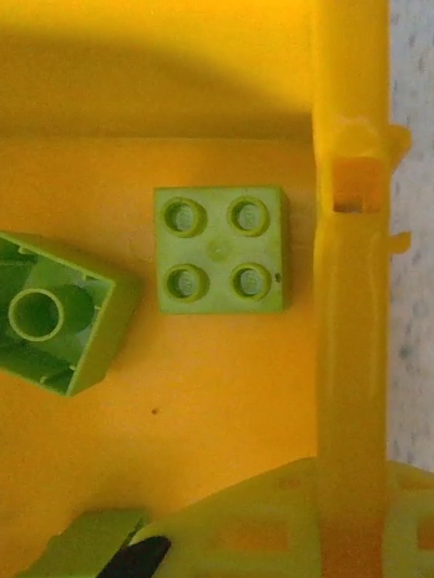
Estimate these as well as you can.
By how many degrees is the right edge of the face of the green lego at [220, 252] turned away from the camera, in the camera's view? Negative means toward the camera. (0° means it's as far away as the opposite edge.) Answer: -14
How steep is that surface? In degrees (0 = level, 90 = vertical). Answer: 1°
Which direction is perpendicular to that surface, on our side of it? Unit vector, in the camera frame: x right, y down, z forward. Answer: [-0.24, 0.07, -0.97]
